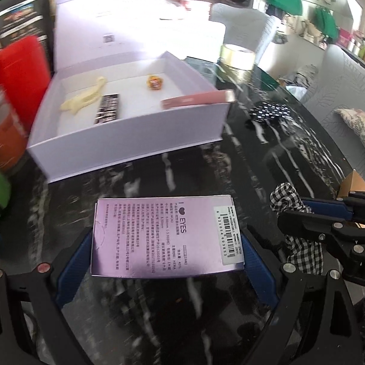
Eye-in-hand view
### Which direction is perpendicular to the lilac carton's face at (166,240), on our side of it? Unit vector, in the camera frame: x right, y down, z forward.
[0.09, -0.50, -0.86]

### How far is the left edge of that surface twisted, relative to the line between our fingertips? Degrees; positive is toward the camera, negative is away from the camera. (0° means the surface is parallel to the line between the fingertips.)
-1

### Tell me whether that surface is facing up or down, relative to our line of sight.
up

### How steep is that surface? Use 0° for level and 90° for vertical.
3°

